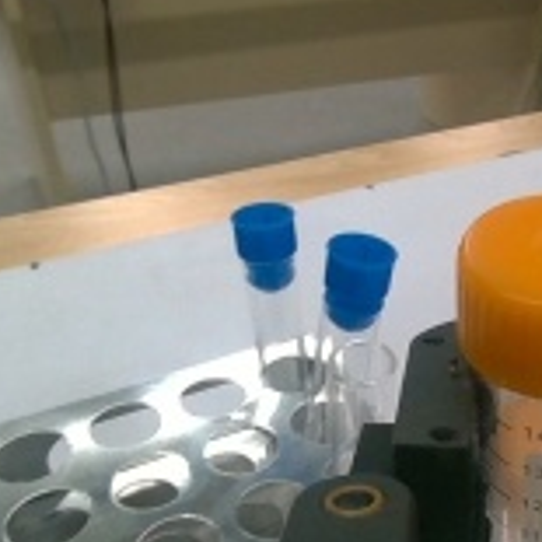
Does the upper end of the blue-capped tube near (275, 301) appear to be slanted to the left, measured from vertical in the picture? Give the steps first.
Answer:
Ends: upper (259, 203); lower (291, 396)
Result: Yes.
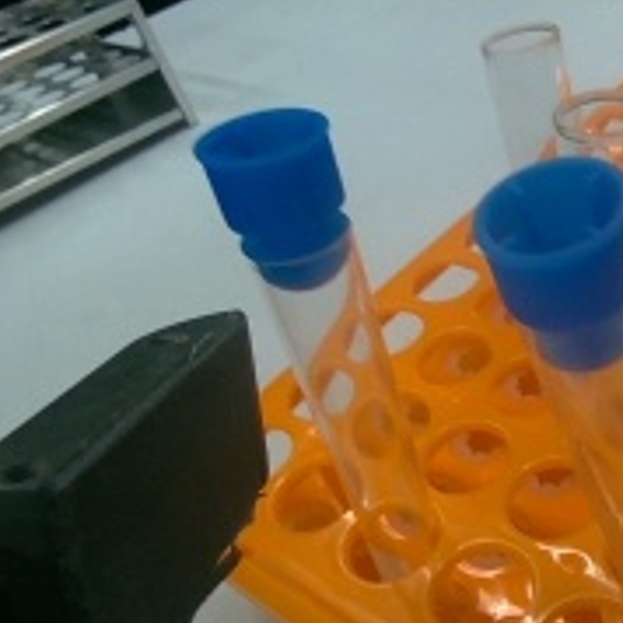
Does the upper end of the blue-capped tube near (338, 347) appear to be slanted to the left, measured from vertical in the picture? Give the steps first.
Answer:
Ends: upper (255, 113); lower (417, 570)
Result: Yes.
